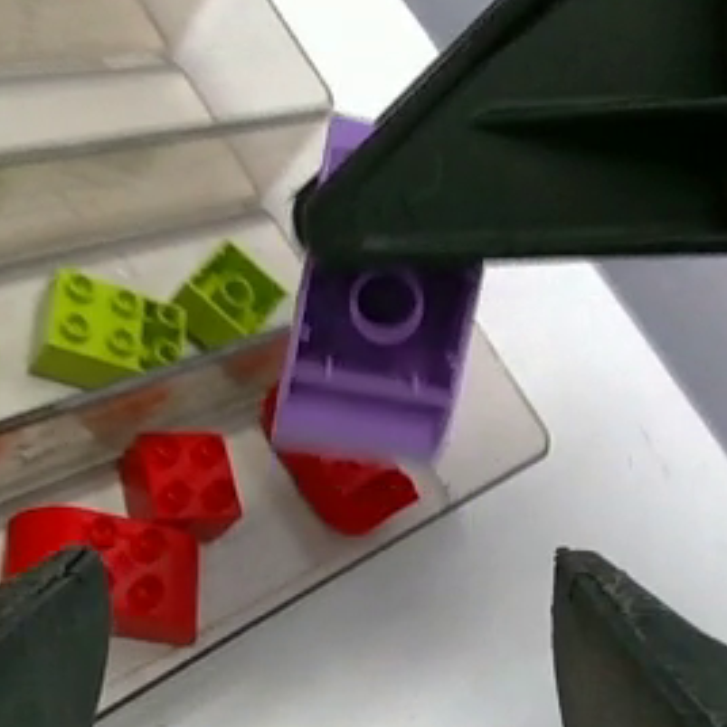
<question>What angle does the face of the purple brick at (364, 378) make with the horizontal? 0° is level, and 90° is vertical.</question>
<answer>57°</answer>
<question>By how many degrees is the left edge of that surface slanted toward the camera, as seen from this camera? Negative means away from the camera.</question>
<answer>0</answer>
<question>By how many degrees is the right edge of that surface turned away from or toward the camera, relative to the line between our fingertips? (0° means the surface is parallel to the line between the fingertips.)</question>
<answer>0°</answer>
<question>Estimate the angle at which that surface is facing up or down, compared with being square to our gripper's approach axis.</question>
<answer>up by 32°</answer>
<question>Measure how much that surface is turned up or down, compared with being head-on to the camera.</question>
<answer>down by 14°</answer>
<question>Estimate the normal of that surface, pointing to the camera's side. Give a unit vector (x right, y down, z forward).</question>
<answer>(-0.01, 0.23, -0.97)</answer>
